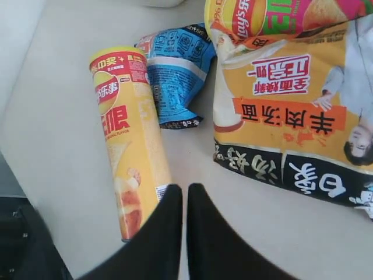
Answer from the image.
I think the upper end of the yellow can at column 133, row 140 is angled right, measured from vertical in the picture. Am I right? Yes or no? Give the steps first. Ends: upper column 117, row 46; lower column 149, row 235
Result: no
